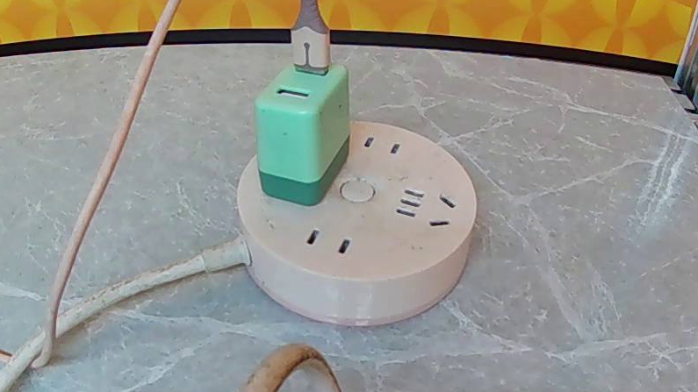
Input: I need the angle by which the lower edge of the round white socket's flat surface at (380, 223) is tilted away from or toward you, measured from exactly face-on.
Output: Toward by 45 deg.
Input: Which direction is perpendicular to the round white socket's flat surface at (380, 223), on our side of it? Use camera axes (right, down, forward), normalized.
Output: x=0.04, y=-0.74, z=-0.67
